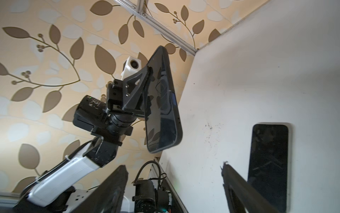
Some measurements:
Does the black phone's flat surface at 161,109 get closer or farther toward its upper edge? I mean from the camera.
farther
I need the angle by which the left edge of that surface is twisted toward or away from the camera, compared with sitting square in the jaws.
51° away from the camera
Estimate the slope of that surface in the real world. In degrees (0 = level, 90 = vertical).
21°
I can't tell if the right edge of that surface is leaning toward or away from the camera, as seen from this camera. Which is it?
toward the camera
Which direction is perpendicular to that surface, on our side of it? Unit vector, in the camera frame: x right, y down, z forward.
(-0.79, -0.13, -0.60)
